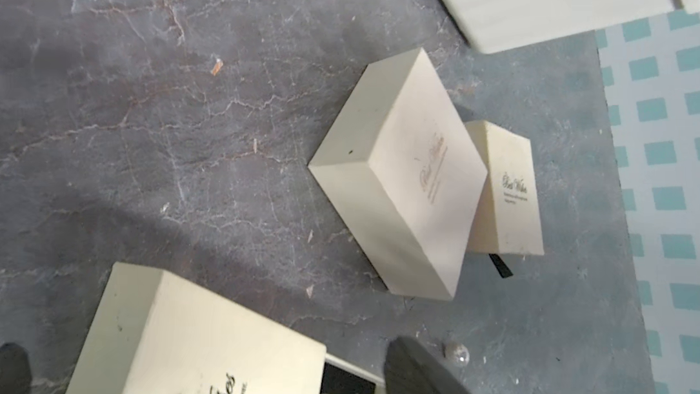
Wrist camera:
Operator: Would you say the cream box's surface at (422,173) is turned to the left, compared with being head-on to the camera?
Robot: no
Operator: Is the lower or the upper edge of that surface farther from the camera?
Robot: upper
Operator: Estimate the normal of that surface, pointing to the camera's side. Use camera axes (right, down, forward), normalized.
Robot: (0.81, -0.07, -0.58)
